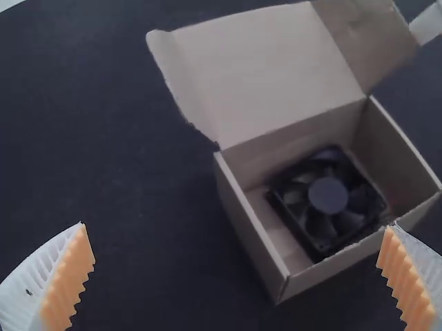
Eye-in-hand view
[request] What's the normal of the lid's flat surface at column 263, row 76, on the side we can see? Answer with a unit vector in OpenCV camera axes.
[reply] x=0.13, y=-0.22, z=-0.97
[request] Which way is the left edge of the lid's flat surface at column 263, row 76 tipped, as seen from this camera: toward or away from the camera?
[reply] Toward.
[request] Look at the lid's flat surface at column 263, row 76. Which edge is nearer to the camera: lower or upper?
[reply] Lower.
